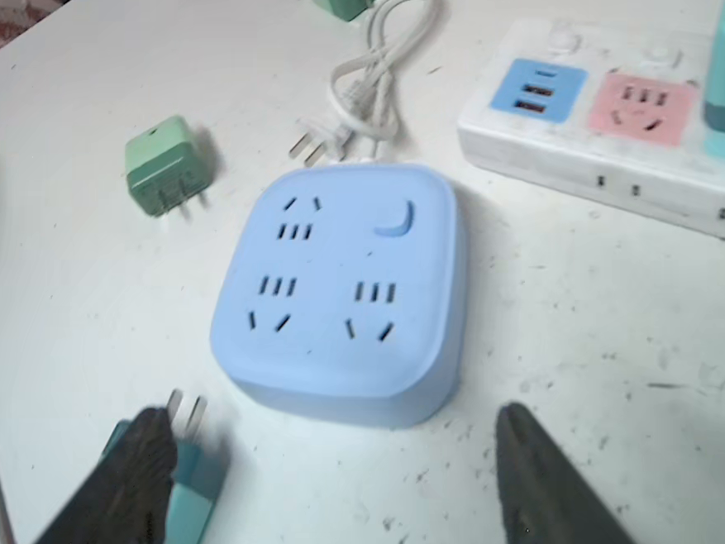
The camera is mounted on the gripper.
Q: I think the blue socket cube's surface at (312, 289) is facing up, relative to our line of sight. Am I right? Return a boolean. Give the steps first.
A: Normal (right, down, forward): x=-0.27, y=-0.51, z=-0.82
Result: True
